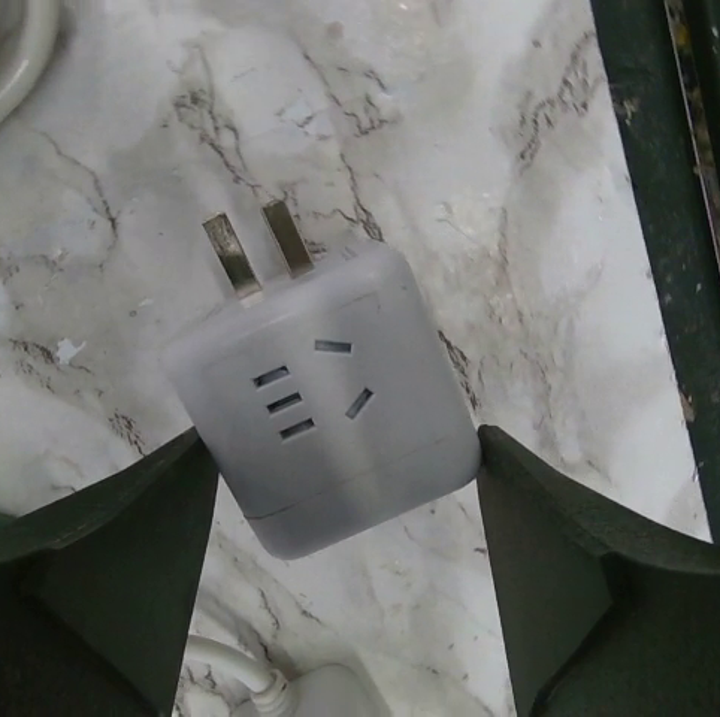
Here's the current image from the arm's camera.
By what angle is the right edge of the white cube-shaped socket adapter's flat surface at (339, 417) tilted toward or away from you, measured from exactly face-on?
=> Away by 3°
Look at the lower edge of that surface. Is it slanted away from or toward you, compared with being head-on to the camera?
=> Away
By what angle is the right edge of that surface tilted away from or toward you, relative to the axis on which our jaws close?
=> Away by 6°
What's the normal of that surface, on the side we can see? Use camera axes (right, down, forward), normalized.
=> (0.08, 0.23, -0.97)
